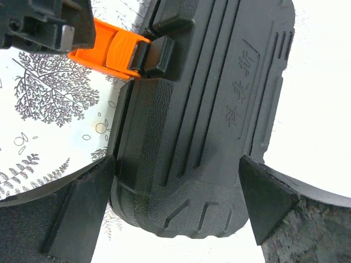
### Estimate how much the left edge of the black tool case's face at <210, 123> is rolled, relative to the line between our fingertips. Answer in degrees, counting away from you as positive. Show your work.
Normal (right, down, forward): (0.57, 0.06, -0.82)
Line between the fingertips: (1.00, 0.00, -0.02)
Result: -36

